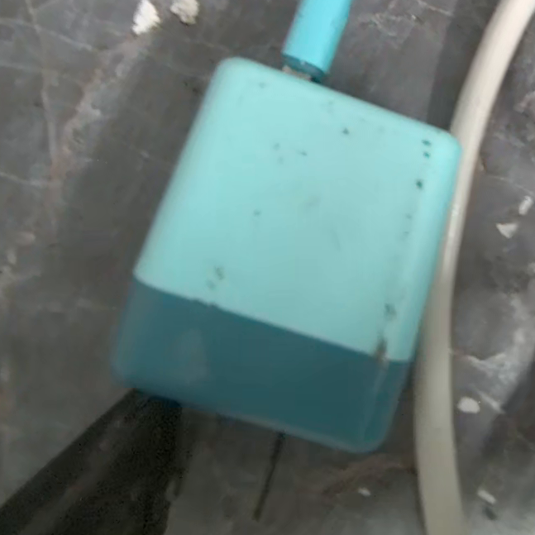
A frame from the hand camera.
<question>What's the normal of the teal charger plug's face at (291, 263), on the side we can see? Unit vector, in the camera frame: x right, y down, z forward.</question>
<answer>[-0.13, 0.17, -0.98]</answer>
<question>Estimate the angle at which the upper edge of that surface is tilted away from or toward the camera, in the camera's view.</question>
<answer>toward the camera by 9°</answer>
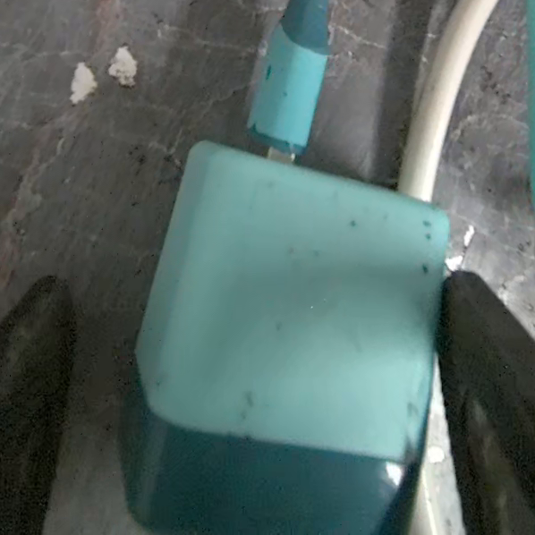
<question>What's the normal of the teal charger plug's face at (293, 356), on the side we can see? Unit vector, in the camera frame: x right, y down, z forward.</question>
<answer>[0.28, 0.23, -0.93]</answer>
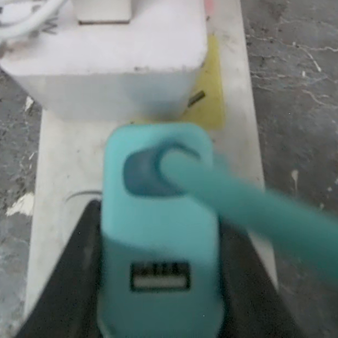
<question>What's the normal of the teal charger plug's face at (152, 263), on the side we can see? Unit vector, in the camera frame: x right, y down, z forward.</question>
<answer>[-0.02, 0.08, -1.00]</answer>
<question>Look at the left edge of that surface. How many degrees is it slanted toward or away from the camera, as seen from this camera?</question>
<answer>away from the camera by 3°</answer>
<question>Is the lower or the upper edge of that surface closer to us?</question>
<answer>the upper edge</answer>
